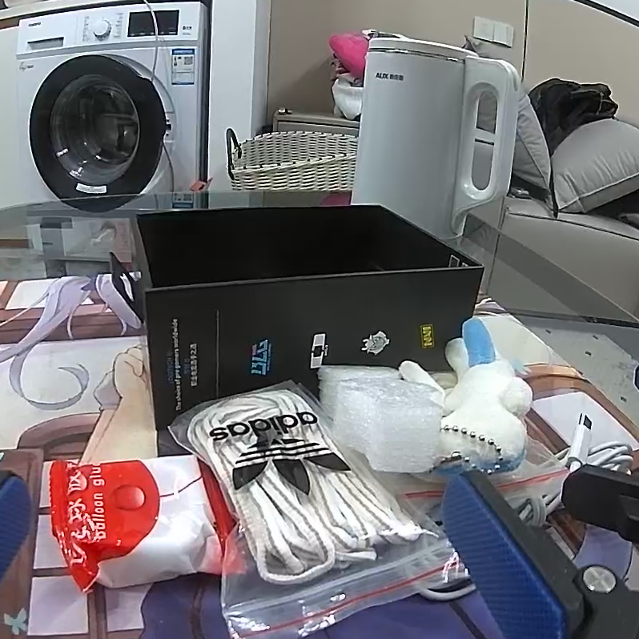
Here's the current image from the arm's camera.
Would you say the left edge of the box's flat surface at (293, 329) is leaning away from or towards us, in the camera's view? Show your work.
Normal (right, down, forward): (0.42, 0.43, -0.80)
Result: towards us

